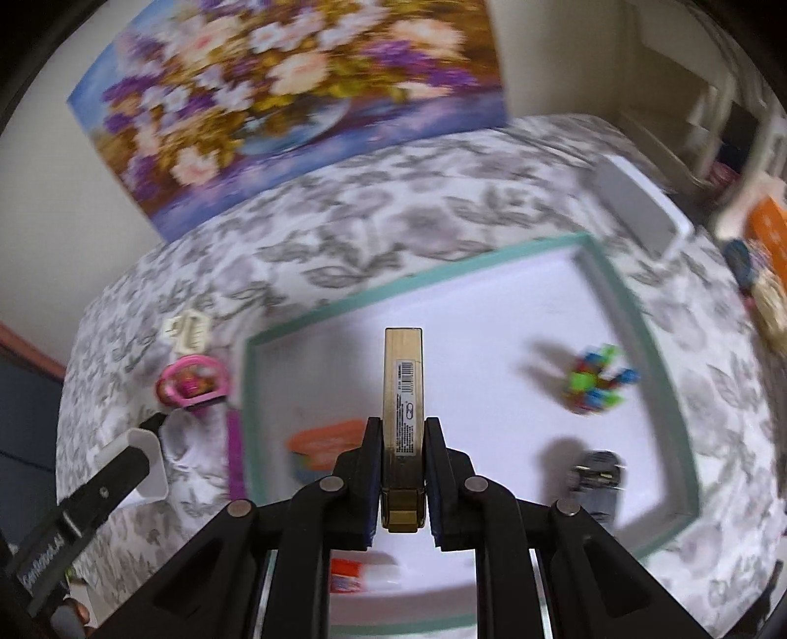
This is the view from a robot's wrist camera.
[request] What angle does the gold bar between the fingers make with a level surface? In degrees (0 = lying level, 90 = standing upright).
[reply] 1°
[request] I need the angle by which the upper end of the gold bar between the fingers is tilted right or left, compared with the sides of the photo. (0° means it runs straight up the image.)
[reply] 1° right
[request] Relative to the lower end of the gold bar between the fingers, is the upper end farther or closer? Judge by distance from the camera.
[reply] Farther
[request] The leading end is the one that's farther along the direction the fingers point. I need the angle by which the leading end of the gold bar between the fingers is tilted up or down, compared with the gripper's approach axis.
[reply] 52° up
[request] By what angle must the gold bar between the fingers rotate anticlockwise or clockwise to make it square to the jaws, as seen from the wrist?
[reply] Turn it 1° anticlockwise
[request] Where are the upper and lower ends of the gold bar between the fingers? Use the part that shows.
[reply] (404,328) and (402,532)
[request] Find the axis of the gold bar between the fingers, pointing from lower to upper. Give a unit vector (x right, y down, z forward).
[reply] x=0.02, y=-0.88, z=0.48
